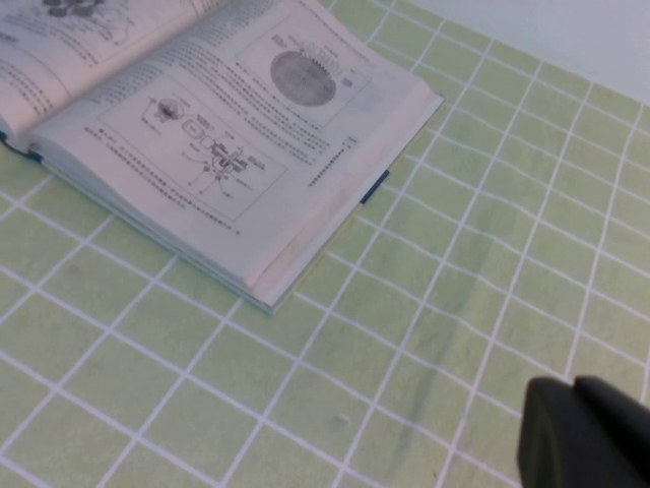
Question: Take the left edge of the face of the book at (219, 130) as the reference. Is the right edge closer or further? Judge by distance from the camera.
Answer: Further.

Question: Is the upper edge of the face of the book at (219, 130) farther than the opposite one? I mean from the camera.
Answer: Yes.

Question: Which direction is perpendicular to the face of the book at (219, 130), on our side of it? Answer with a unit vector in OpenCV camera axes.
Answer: [0.34, -0.53, -0.78]

